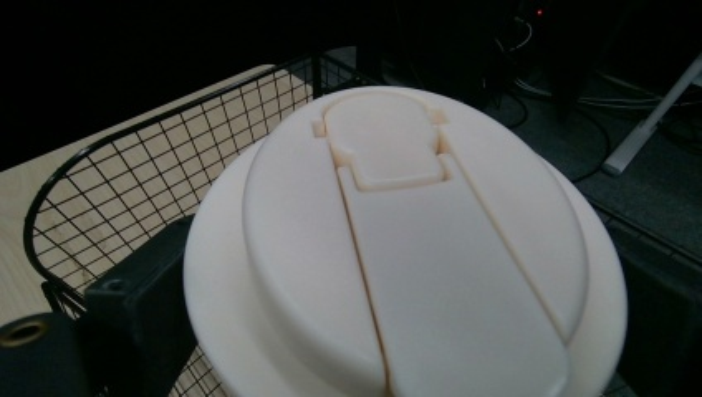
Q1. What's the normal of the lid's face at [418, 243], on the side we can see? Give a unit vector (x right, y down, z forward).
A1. (0.05, -0.63, -0.77)

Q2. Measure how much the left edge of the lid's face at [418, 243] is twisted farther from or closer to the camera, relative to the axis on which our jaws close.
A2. 2° closer.

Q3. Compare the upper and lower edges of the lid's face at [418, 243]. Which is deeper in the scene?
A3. Upper.

